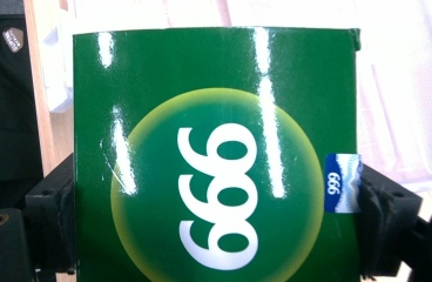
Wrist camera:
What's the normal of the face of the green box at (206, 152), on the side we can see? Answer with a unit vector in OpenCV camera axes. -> [0.11, 0.02, -0.99]
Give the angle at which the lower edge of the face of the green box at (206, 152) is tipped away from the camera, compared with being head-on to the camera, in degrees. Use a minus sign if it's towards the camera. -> 4
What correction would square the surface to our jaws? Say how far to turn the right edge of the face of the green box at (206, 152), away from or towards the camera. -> turn it 1 degree away from the camera
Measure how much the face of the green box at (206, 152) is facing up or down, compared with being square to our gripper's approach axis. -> 17 degrees up
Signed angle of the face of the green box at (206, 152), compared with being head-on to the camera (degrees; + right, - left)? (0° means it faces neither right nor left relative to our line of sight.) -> 4
